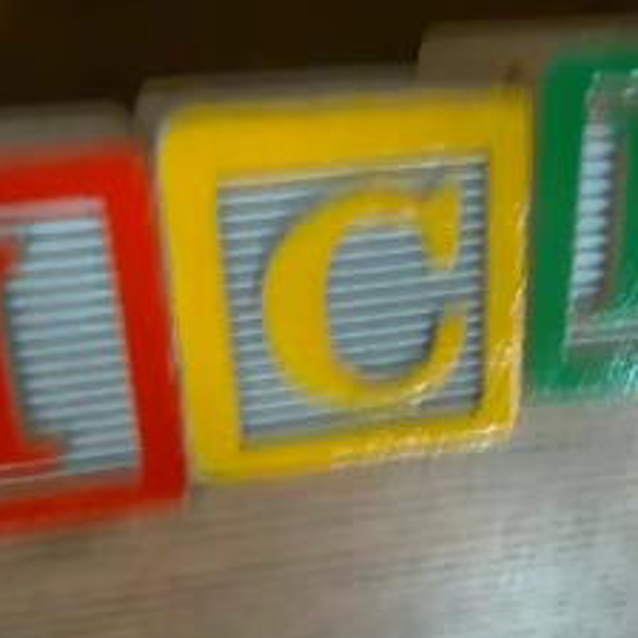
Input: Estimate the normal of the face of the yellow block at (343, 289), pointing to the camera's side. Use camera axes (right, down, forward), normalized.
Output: (0.21, 0.30, -0.93)
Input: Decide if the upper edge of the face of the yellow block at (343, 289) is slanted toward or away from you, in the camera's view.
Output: toward me
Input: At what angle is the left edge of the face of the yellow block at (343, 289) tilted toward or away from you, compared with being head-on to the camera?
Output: toward me by 14°
